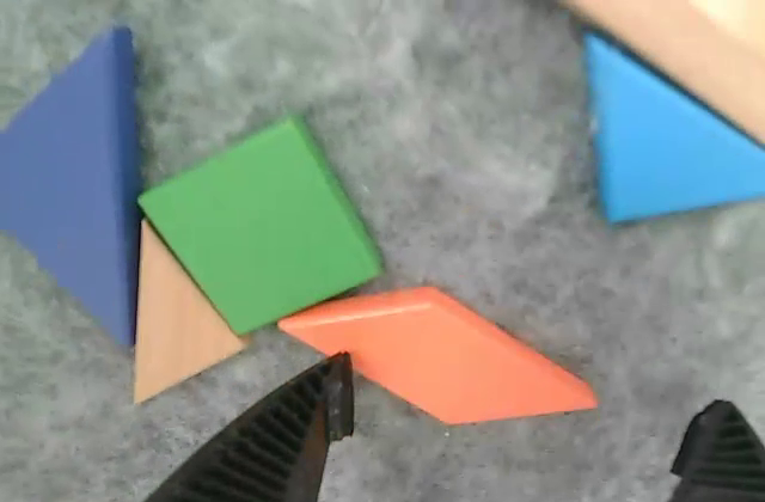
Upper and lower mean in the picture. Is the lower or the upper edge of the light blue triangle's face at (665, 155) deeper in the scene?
Lower.
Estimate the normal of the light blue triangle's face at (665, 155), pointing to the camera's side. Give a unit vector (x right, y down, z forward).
(-0.04, 0.42, -0.91)
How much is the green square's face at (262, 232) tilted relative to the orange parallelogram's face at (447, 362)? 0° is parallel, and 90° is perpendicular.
6 degrees.
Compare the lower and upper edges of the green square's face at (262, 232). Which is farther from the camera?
Lower.
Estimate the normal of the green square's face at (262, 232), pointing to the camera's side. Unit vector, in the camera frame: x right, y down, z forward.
(0.04, 0.39, -0.92)
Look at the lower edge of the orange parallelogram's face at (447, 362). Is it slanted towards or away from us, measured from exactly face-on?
Away.
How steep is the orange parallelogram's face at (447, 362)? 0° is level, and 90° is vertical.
2 degrees.
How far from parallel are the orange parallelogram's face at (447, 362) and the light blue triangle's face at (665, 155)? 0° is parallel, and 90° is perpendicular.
1 degree.
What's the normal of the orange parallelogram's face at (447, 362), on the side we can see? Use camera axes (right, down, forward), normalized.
(-0.05, 0.42, -0.91)
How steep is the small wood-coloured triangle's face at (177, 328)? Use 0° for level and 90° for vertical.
1 degree.
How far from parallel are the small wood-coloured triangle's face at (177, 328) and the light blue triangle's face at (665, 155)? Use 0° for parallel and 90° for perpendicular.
2 degrees.
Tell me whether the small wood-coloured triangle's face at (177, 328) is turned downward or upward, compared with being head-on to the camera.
Down.
